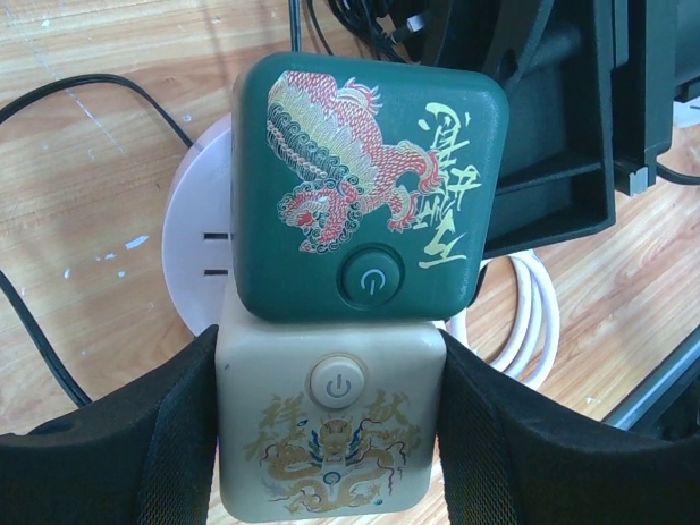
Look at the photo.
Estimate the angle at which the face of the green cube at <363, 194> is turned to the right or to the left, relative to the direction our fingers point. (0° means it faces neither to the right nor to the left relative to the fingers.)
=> 7 degrees right
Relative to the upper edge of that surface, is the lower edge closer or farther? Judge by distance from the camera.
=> Farther
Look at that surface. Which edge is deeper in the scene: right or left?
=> Right
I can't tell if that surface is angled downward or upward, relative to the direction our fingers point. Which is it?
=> Up
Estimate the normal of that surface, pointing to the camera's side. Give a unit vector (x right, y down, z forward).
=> (0.12, 0.29, -0.95)
